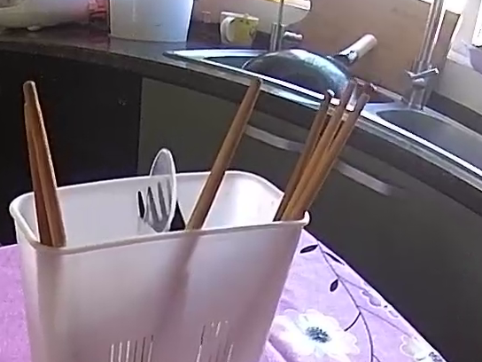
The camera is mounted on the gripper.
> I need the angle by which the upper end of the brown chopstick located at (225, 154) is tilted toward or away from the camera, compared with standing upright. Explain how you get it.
Ends: upper (259, 78); lower (192, 230)
Axis, lower to upper (right, down, forward): x=0.40, y=-0.87, z=-0.30
Up: x=0.18, y=-0.91, z=-0.37
Result: Away by 3°.
